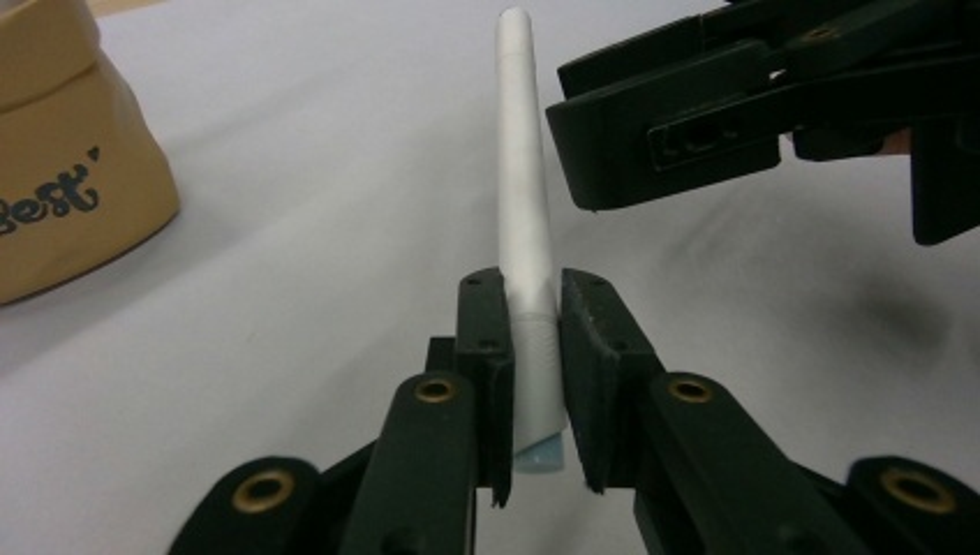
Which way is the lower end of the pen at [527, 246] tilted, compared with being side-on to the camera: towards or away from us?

towards us

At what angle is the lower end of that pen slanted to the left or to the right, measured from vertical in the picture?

to the right by 4 degrees

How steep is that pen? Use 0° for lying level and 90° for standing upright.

8 degrees

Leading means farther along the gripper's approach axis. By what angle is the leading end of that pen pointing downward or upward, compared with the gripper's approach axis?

upward by 42 degrees

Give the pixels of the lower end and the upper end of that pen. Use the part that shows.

[542, 473] and [509, 8]

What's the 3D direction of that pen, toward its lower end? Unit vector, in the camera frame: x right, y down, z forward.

x=0.02, y=0.86, z=-0.51

